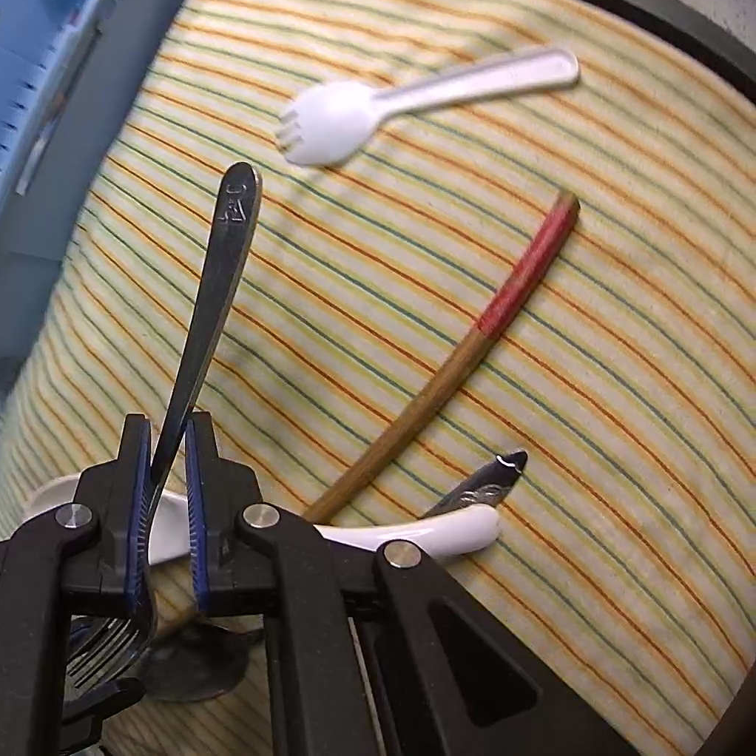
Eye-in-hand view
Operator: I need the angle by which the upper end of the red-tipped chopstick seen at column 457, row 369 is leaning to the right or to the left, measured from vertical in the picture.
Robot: 39 deg to the right
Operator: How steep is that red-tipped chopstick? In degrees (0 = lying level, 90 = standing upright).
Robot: 1 deg
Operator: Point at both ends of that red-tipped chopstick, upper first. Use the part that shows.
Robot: column 573, row 195 and column 309, row 521
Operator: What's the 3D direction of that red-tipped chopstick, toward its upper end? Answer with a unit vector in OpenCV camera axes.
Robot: x=0.65, y=-0.74, z=-0.20
